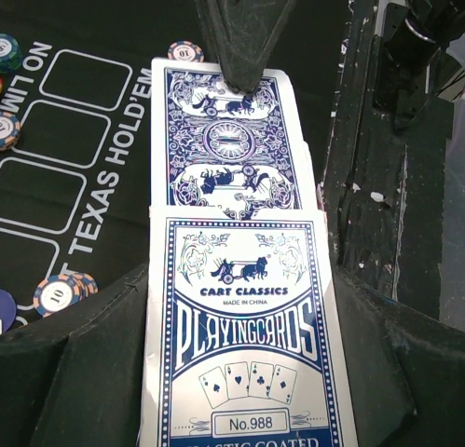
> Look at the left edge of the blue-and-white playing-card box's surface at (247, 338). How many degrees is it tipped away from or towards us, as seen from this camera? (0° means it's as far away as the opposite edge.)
Towards us by 5°
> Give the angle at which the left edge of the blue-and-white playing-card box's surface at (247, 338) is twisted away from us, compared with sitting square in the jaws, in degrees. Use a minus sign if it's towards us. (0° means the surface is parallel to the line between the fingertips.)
-5
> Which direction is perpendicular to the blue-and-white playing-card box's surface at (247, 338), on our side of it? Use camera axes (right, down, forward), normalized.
(0.05, -0.35, -0.93)
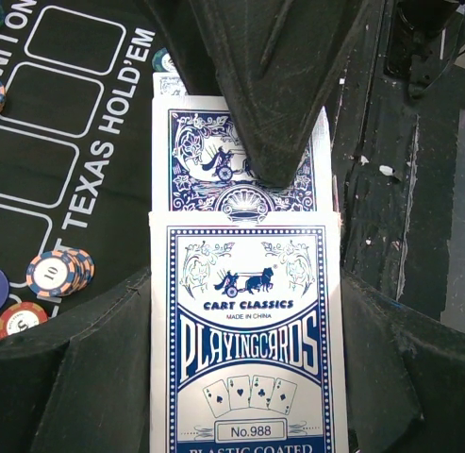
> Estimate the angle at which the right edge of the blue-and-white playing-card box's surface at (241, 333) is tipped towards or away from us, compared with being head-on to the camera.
Away from us by 3°
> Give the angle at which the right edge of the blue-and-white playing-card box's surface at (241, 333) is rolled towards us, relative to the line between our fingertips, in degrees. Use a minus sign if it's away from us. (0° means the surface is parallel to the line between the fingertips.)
-4
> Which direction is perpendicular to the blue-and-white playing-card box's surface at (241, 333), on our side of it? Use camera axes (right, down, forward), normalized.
(0.02, -0.23, -0.97)
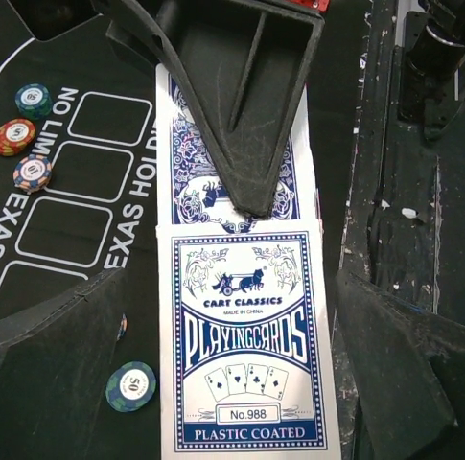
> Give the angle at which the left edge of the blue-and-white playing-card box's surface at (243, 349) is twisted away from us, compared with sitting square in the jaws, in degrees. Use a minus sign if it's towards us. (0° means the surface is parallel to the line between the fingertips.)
5
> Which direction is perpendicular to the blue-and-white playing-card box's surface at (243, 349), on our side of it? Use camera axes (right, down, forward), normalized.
(-0.08, -0.24, -0.97)
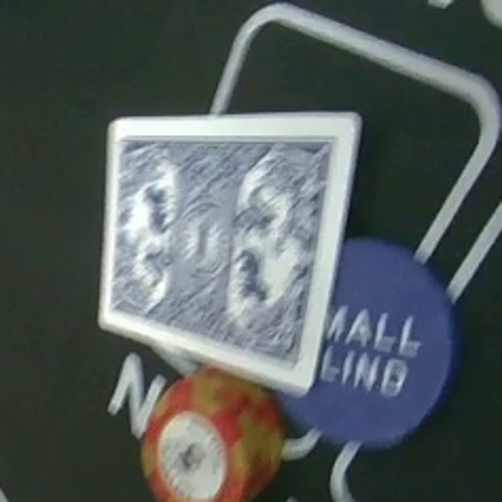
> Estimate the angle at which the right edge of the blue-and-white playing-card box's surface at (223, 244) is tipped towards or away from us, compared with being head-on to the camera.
Towards us by 48°
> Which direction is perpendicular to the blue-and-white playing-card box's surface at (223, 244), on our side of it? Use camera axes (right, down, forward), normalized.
(-0.72, 0.06, -0.69)
